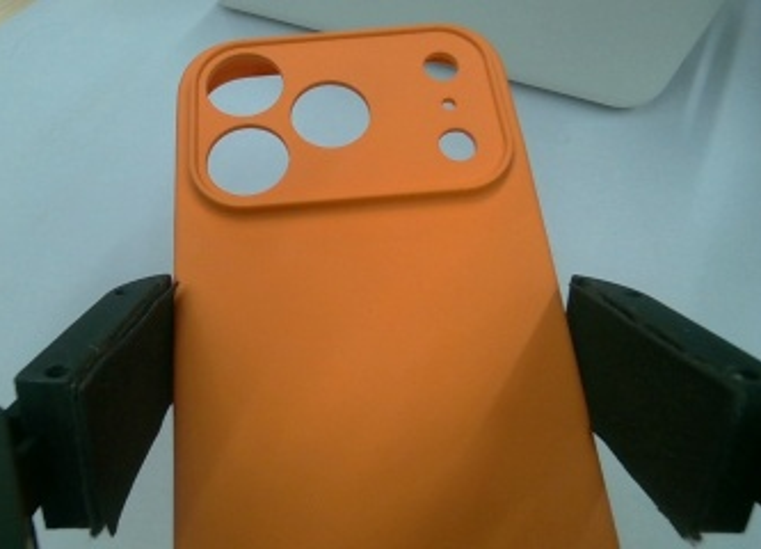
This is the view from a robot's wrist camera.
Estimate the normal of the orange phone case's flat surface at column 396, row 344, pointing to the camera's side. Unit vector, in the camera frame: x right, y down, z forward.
x=0.11, y=-0.30, z=-0.95
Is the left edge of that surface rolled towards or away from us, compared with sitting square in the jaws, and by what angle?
Away by 1°.
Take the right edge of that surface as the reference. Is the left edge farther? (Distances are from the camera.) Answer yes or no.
No.
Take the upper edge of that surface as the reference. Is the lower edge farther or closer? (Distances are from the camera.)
Closer.
